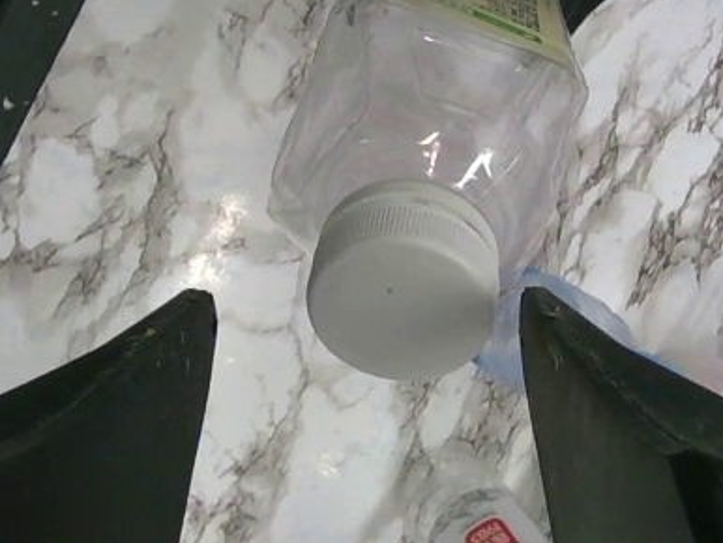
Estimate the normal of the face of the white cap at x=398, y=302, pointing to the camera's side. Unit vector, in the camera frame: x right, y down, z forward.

(-0.09, 0.60, -0.79)

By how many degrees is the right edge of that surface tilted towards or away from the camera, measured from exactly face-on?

towards the camera by 4 deg

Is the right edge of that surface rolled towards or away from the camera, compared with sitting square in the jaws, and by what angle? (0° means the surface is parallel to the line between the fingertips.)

towards the camera by 4 deg

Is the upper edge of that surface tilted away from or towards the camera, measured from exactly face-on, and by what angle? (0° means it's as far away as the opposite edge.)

towards the camera by 39 deg

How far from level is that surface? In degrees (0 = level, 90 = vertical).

28 deg

